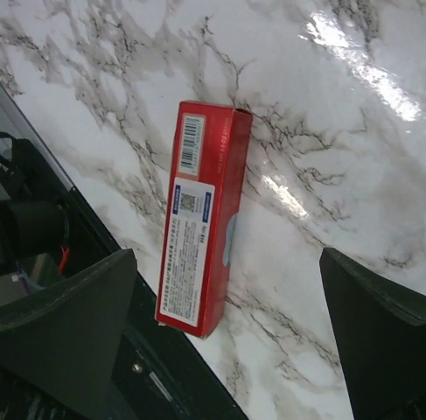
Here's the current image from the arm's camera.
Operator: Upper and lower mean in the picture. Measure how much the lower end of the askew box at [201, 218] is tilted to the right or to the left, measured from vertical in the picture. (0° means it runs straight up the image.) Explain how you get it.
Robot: Ends: lower [186, 334]; upper [216, 105]
Result: to the left by 7 deg
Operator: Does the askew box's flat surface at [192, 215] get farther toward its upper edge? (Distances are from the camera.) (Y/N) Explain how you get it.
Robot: Normal (right, down, forward): [-0.46, 0.15, -0.87]
Result: N
